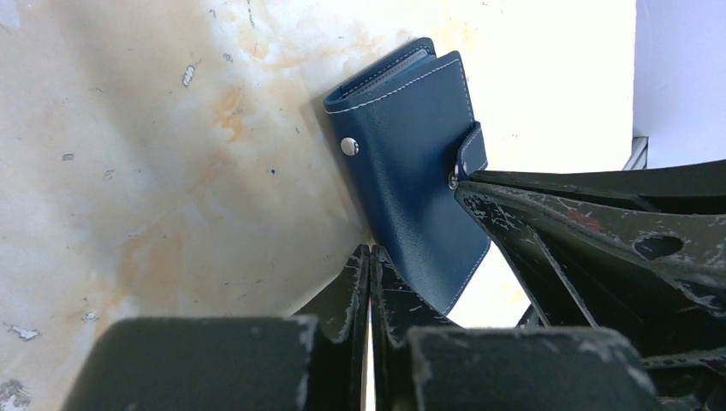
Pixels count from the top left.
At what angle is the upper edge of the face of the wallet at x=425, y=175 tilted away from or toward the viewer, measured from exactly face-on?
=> Toward by 4°.
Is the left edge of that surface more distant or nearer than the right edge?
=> Nearer.
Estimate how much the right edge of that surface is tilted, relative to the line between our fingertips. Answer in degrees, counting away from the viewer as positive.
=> 42
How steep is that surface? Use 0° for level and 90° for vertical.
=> 2°.
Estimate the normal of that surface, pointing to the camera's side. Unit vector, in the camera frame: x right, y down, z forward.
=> (0.66, 0.10, -0.74)
